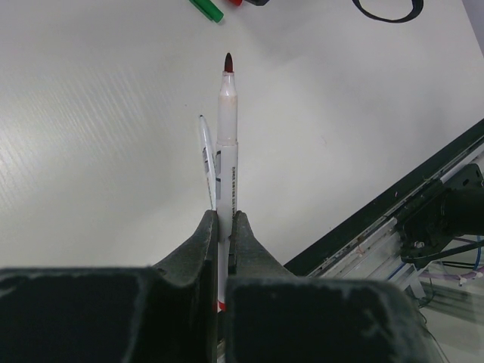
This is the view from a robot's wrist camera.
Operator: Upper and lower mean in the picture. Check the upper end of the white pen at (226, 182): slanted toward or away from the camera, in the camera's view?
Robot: Toward.
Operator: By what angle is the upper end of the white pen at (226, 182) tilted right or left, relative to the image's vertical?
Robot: Right by 2°.
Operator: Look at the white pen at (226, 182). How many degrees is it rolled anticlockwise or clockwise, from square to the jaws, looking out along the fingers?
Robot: Clockwise by 4°.
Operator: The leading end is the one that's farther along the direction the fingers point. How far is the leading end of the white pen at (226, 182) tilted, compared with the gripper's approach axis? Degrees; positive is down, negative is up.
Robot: -60
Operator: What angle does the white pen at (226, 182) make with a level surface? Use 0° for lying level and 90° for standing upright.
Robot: 24°.
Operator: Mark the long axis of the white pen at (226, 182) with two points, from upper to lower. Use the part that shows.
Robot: (230, 53) and (221, 310)
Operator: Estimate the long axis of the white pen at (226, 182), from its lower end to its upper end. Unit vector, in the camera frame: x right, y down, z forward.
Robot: x=0.05, y=-0.94, z=-0.33
